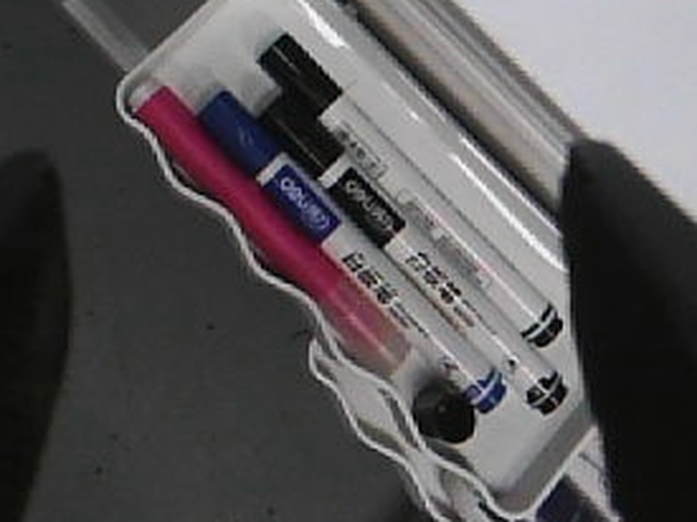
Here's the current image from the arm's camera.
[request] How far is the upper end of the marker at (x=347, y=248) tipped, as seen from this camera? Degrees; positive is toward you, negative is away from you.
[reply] 7
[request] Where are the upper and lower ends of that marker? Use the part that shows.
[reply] (x=207, y=103) and (x=497, y=404)
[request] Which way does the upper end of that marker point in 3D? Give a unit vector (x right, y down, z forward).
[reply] [-0.71, -0.70, -0.13]
